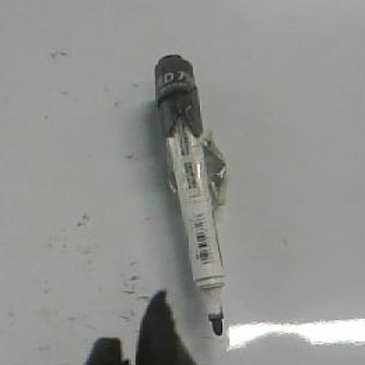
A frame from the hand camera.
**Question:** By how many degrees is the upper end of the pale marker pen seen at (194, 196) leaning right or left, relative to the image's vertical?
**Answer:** Left by 11°.

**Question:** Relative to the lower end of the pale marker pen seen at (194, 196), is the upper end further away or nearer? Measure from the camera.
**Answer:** Further away.

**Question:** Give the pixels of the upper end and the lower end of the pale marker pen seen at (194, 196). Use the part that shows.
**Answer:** (168, 55) and (221, 334)

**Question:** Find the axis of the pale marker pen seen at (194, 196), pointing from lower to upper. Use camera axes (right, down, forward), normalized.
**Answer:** x=-0.18, y=-0.96, z=0.23

